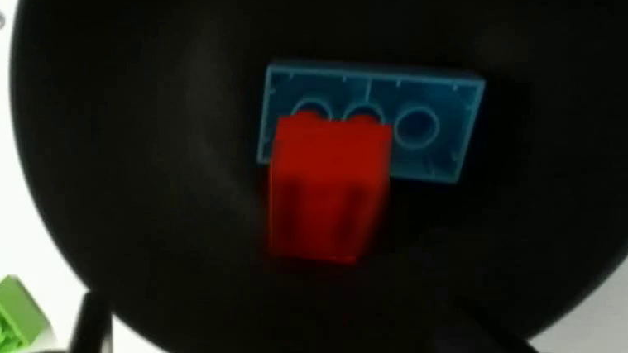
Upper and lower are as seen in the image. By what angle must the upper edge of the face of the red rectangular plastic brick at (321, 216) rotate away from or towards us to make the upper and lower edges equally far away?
Turn it 60 degrees away from us

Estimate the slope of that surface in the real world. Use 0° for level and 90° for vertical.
37 degrees

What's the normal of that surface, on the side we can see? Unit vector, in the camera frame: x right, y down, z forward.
x=-0.08, y=0.83, z=-0.55

